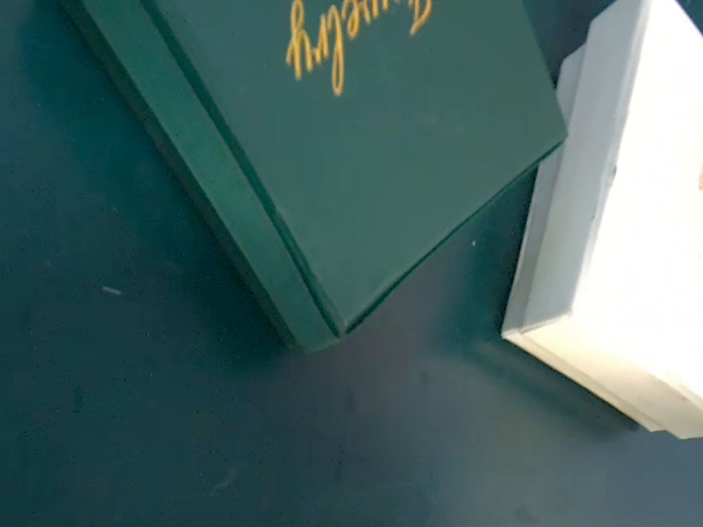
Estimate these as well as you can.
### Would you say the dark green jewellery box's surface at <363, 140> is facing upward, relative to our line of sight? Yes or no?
Yes.

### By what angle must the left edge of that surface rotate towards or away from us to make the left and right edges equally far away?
Turn it away from us by 30°.

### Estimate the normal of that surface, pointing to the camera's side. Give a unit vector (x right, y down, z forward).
(0.45, -0.23, -0.86)

